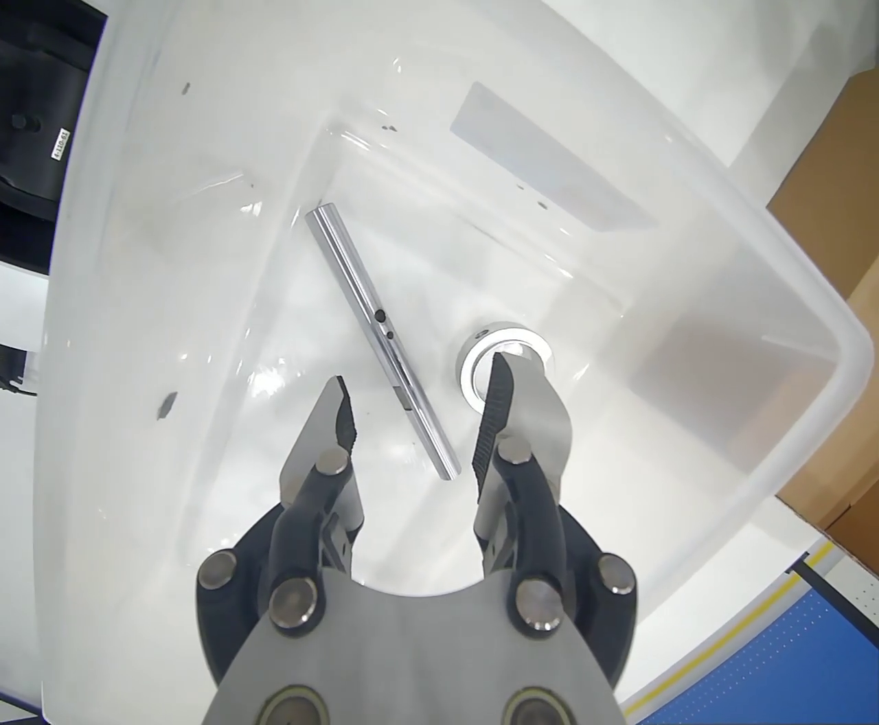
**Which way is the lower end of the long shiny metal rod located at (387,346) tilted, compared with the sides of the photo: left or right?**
right

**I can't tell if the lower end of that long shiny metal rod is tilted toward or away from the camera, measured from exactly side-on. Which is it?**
away

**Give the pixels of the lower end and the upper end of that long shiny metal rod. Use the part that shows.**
(453,478) and (315,206)

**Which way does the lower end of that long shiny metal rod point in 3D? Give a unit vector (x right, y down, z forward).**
[0.38, 0.85, 0.37]

